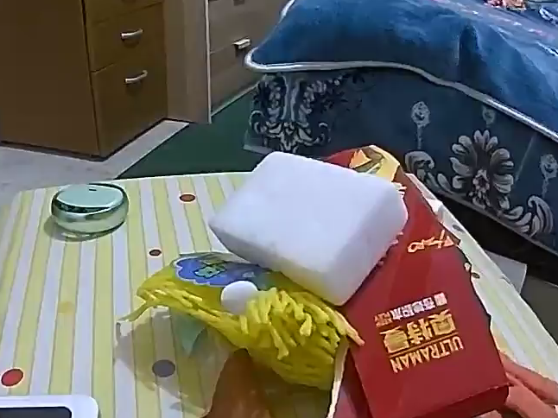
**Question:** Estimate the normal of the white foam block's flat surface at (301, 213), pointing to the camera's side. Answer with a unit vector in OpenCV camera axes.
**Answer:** (-0.41, -0.66, -0.63)

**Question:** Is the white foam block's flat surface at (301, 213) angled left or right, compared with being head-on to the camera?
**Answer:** left

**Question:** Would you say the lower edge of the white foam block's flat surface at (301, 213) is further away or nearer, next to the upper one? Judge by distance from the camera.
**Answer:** nearer

